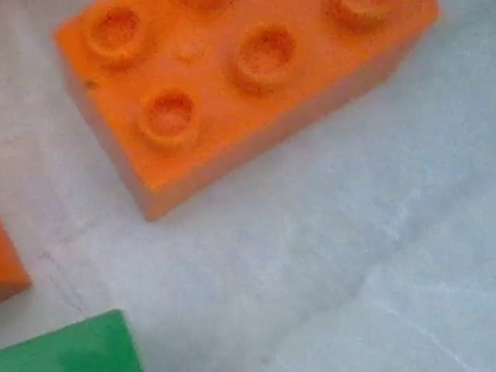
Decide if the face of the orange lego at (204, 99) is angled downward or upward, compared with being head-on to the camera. Upward
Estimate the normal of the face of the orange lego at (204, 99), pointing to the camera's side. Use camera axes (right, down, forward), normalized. (0.16, -0.24, -0.96)
